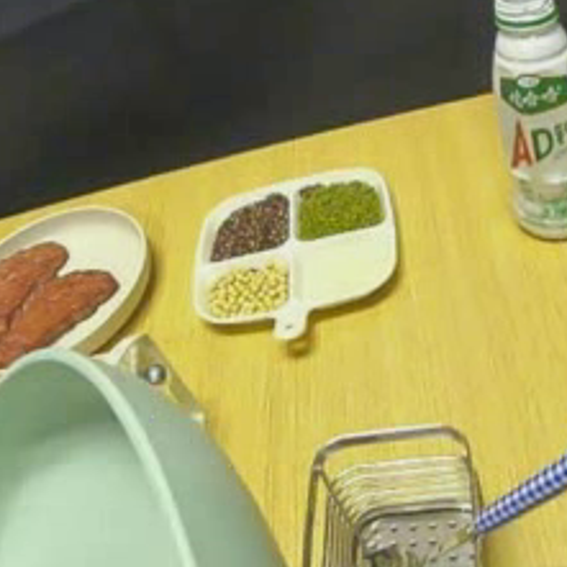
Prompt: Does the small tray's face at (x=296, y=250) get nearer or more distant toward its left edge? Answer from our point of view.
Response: more distant

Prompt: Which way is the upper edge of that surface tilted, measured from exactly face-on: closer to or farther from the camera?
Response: farther from the camera

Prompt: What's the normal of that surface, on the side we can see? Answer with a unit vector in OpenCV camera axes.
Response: (-0.34, -0.67, -0.66)

